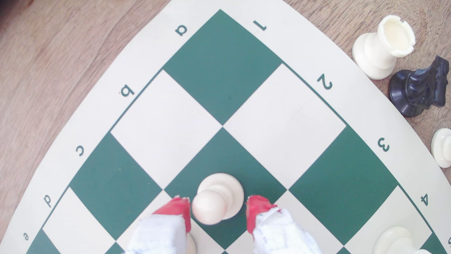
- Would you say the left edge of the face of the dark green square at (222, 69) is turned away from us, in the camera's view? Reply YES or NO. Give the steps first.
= Normal (right, down, forward): [-0.14, -0.06, -0.99]
Result: YES
